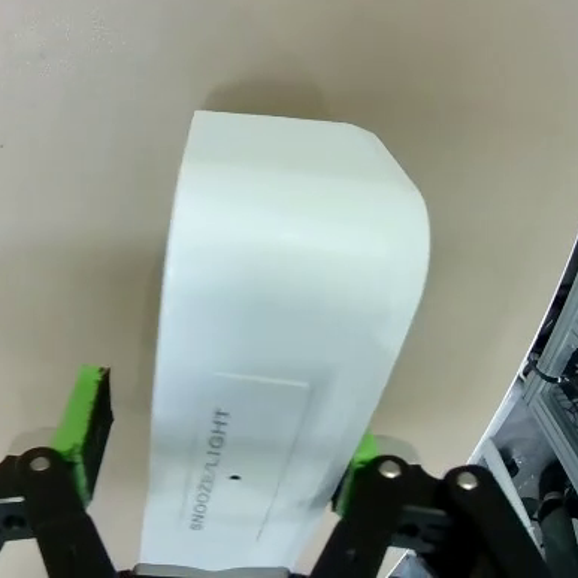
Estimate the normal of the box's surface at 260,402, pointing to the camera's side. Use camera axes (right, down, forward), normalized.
(0.09, 0.53, -0.84)
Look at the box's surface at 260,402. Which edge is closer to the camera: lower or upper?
upper
